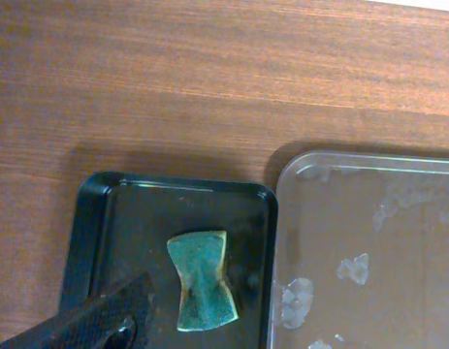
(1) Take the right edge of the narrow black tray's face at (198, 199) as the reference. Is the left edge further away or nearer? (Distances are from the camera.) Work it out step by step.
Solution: Normal (right, down, forward): (-0.13, -0.14, -0.98)
Result: Further away.
